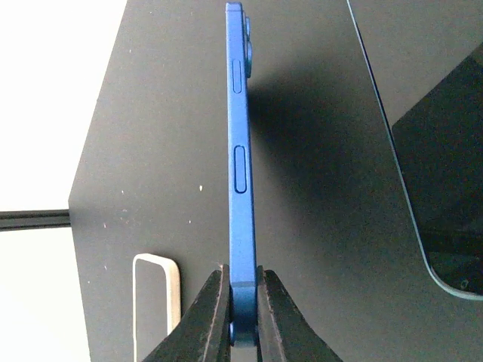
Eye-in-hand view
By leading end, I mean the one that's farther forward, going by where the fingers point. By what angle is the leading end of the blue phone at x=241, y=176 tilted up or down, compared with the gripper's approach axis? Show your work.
Ends: upper x=237, y=3; lower x=245, y=345
Axis, lower to upper (right, down, forward): x=-0.02, y=-0.91, z=0.42
Fingers: x=0.02, y=-0.42, z=0.91
Result: Up by 40 degrees
